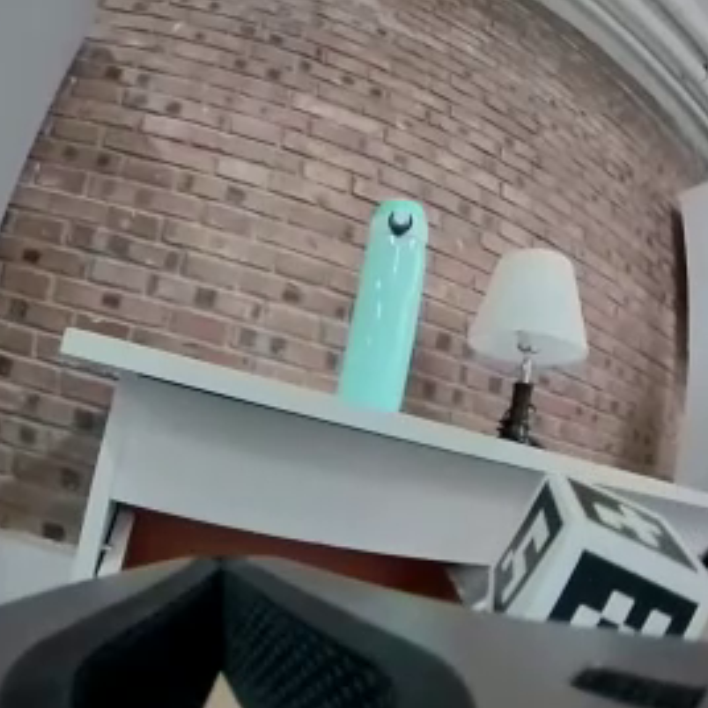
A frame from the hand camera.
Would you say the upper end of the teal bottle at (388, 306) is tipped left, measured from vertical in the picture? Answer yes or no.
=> no
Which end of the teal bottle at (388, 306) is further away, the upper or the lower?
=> upper
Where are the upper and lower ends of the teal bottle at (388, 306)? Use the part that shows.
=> (404, 198) and (366, 409)
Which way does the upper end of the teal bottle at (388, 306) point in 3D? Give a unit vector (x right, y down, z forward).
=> (0.20, -0.97, 0.10)
